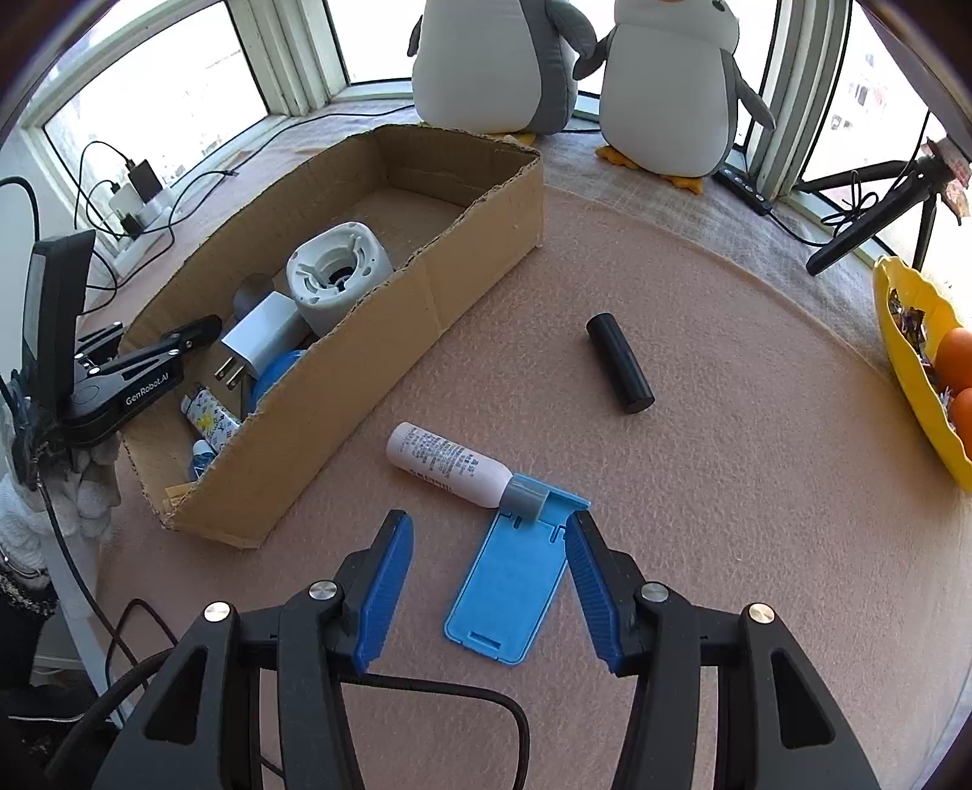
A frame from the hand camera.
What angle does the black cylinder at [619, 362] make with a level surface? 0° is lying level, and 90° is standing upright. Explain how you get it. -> Ends: lower [641, 410]; upper [595, 315]
Axis, upper to lower (right, down, forward): x=0.24, y=0.85, z=-0.47
Up: x=-0.08, y=-0.46, z=-0.88
Result: 1 degree
